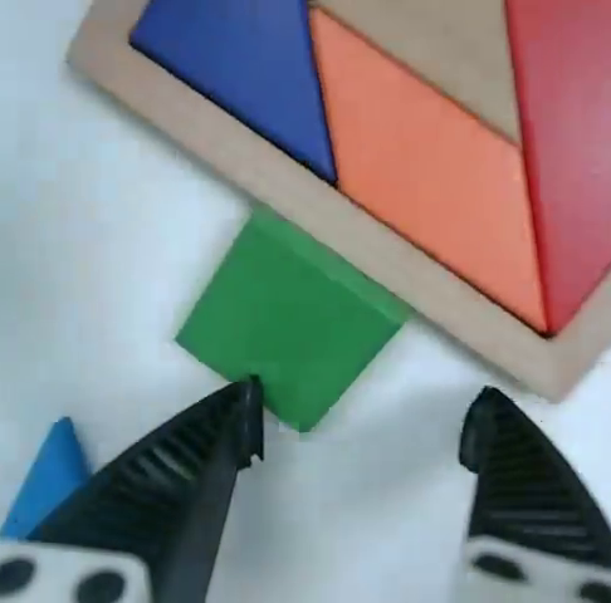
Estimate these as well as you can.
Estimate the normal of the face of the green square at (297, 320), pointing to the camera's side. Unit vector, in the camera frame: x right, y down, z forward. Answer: x=-0.08, y=0.29, z=-0.95
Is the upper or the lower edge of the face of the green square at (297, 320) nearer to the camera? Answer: Upper.
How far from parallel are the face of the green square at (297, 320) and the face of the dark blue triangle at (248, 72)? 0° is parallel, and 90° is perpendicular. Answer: 4 deg.
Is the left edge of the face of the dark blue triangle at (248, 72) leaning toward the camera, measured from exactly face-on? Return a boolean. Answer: False
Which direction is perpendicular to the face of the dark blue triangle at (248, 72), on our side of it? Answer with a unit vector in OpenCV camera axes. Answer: x=-0.09, y=0.22, z=-0.97
